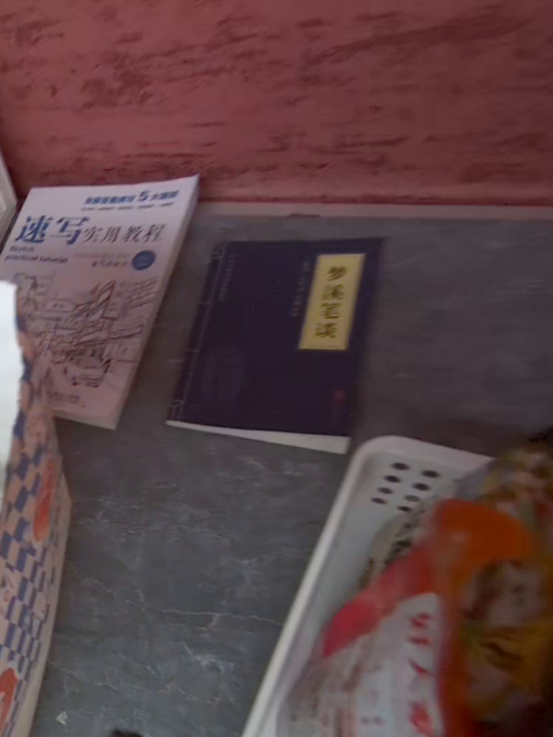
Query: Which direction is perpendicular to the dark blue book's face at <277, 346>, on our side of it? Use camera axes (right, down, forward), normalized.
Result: [0.02, -0.55, -0.83]
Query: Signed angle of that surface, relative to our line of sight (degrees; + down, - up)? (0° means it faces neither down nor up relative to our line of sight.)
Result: -35
